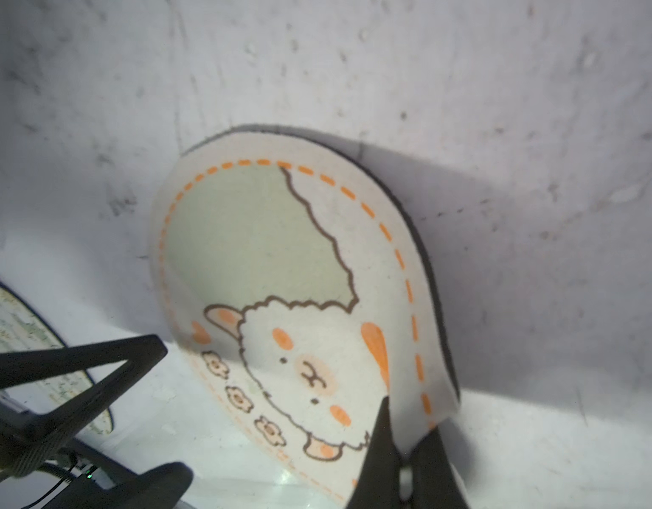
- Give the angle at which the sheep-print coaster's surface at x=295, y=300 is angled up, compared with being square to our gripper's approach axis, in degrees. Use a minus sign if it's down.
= 1
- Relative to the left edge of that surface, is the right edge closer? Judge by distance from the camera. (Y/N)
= Y
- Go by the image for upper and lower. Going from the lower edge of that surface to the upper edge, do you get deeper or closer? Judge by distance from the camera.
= Closer.
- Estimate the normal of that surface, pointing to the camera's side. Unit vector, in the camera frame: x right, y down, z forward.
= (-0.57, 0.41, -0.72)
